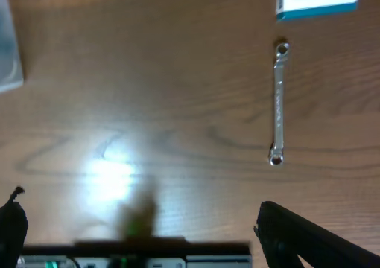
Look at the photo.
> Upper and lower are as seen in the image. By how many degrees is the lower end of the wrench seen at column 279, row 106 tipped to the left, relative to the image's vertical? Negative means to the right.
1
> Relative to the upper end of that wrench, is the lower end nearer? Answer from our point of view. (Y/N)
N
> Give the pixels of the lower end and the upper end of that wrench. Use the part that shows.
column 277, row 166 and column 279, row 43
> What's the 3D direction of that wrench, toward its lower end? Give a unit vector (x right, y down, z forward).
(0.07, 0.96, 0.26)
